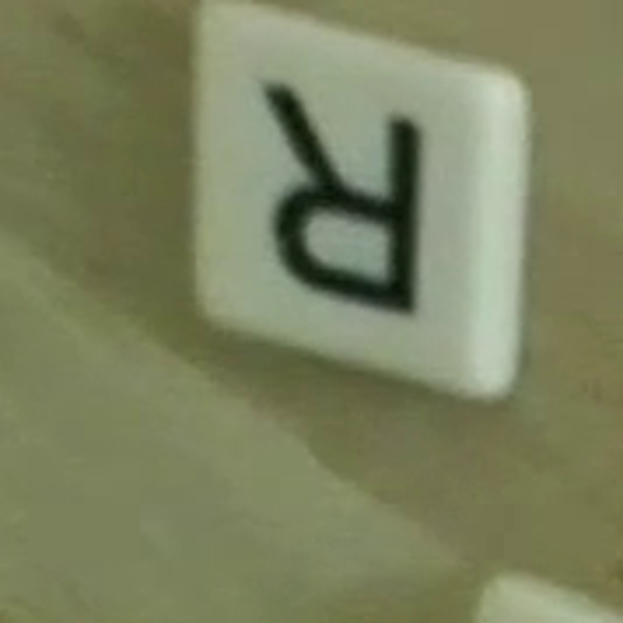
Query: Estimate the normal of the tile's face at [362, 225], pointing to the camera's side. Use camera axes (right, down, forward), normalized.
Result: [-0.50, 0.08, -0.86]
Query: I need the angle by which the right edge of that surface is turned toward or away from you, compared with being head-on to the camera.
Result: Toward by 29 deg.
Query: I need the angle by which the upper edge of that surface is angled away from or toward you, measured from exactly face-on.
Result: Toward by 3 deg.
